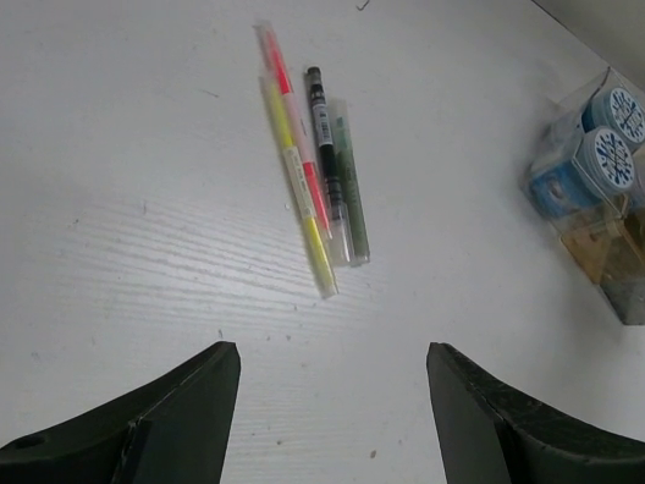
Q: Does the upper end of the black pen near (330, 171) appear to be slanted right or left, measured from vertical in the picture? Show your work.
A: Ends: upper (312, 67); lower (347, 265)
Result: Left.
